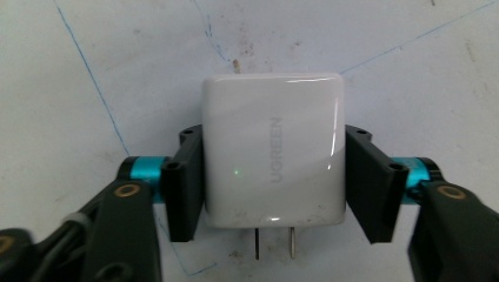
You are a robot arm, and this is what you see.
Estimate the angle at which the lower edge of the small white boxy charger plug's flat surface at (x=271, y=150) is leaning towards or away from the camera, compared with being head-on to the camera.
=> 4° away
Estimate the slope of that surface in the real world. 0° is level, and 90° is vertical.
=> 1°
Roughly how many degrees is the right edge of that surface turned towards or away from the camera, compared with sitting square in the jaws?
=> 0°
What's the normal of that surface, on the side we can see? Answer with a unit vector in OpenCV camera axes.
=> (0.00, 0.04, -1.00)
